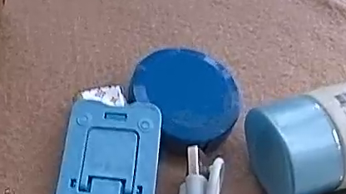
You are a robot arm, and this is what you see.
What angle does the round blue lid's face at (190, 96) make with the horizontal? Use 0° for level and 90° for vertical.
1°
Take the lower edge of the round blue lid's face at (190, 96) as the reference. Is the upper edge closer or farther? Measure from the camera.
Farther
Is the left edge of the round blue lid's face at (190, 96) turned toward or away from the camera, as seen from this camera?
Toward the camera
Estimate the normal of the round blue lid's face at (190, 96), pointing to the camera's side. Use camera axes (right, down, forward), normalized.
x=0.24, y=-0.57, z=-0.79
